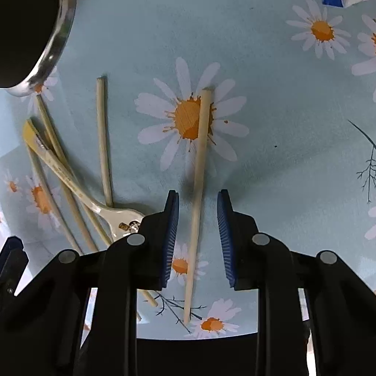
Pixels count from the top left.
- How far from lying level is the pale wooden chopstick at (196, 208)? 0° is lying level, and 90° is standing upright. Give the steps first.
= Ends: upper (206, 89); lower (185, 324)
Axis, lower to upper (right, down, forward): (0.07, -0.93, -0.37)
Up: (-0.23, 0.35, -0.91)
Result: 0 degrees.
